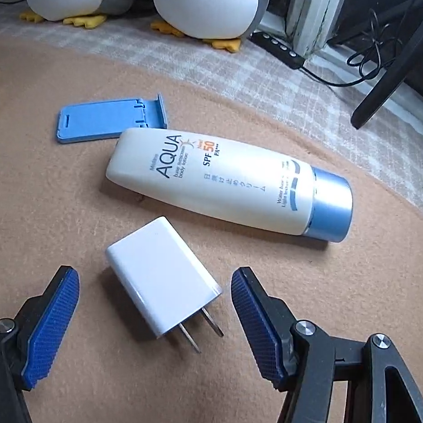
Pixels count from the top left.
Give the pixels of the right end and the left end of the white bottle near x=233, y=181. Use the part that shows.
x=352, y=216 and x=111, y=151
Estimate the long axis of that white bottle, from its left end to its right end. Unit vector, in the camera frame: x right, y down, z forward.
[0.97, 0.26, 0.04]
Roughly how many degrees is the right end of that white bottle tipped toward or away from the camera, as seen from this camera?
Away by 6°.
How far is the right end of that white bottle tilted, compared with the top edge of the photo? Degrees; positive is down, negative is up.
15
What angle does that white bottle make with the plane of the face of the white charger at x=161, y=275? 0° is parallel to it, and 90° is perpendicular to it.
1°.
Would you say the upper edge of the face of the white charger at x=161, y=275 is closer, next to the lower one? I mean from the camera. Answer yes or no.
No.
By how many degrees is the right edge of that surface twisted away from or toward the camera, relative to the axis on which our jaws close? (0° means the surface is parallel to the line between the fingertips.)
Toward by 2°.
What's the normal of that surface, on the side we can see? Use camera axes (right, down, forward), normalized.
[0.15, -0.49, -0.86]
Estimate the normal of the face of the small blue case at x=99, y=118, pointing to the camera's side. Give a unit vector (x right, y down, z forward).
[0.20, -0.46, -0.86]
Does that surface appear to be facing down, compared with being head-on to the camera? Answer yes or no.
No.
